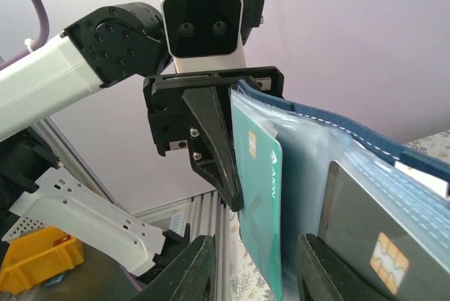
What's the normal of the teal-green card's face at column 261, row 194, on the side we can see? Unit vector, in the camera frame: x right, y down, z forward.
(-0.96, 0.19, -0.22)

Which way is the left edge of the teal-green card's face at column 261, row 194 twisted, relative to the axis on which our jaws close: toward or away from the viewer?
Away

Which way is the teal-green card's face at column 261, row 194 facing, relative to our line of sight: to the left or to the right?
Left

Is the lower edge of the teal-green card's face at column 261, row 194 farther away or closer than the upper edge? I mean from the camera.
Farther away

